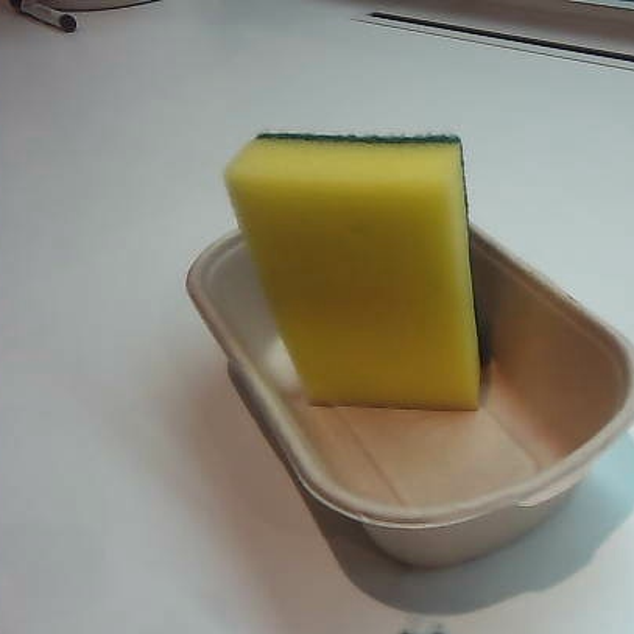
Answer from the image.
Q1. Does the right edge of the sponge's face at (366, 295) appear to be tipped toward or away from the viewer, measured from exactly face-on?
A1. Toward the viewer

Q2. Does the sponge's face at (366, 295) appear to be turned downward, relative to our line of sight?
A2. Yes

